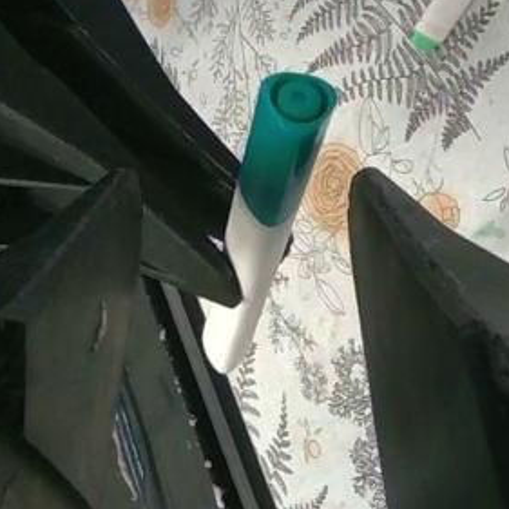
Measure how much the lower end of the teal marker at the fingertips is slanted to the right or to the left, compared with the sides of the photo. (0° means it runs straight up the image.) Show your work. Ends: lower (225, 373); upper (299, 72)
Result: Left by 14°
